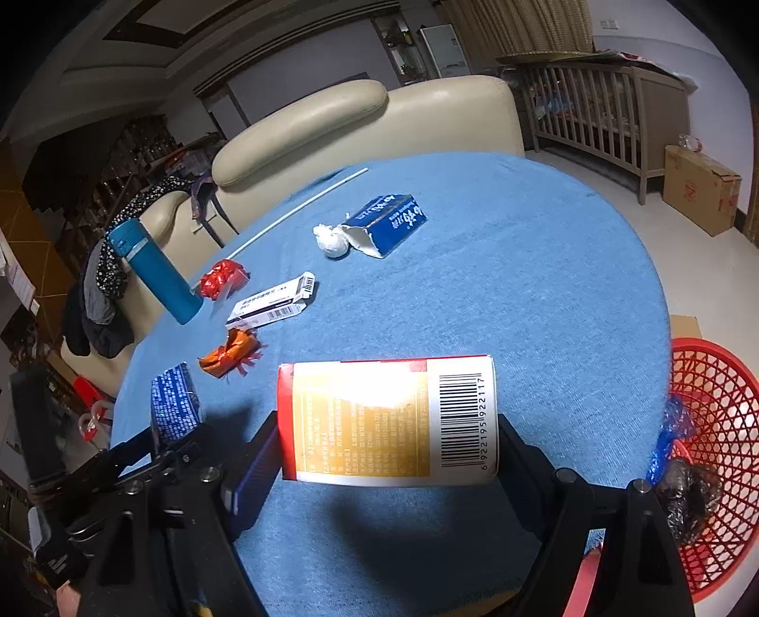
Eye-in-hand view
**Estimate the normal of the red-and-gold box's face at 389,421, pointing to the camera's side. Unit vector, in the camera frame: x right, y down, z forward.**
x=-0.16, y=-0.34, z=-0.93

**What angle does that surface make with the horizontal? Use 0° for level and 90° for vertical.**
30 degrees

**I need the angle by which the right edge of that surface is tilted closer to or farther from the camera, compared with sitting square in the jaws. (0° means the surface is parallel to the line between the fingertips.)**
closer to the camera by 8 degrees

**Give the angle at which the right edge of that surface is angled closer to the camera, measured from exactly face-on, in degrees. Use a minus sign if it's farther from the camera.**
7

